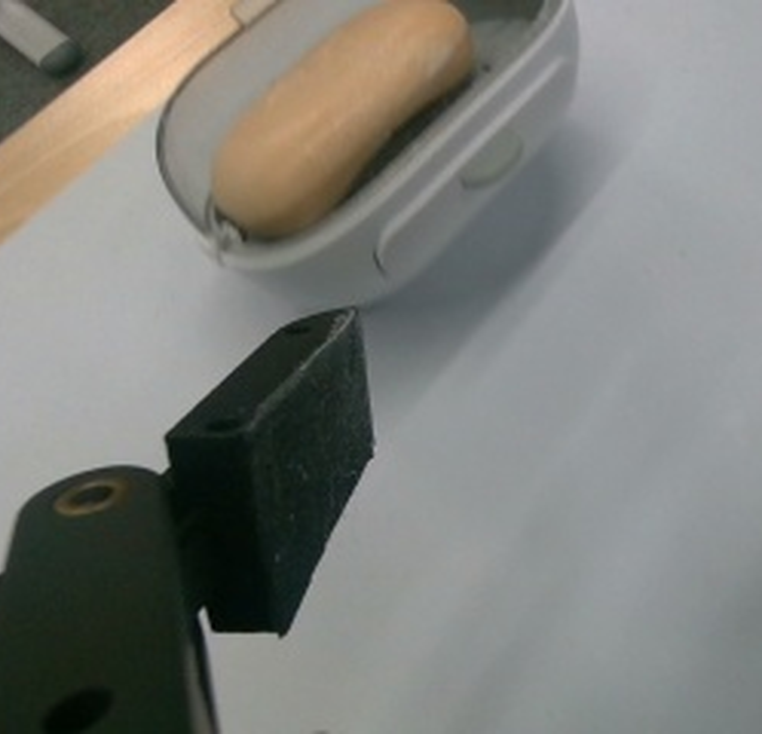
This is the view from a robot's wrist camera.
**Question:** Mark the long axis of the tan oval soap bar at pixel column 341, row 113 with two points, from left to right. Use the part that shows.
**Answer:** column 224, row 215 and column 459, row 12

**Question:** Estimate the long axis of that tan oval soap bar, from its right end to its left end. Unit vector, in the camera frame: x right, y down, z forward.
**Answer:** [-0.71, 0.71, 0.00]

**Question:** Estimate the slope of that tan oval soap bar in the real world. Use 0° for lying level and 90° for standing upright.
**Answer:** 3 degrees

